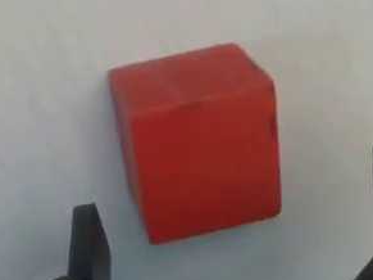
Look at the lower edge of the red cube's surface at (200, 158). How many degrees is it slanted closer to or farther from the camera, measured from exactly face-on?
22 degrees farther from the camera

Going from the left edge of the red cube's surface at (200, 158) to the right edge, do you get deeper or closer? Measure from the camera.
deeper

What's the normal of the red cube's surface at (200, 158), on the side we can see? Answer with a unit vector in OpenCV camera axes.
(0.26, 0.34, -0.90)

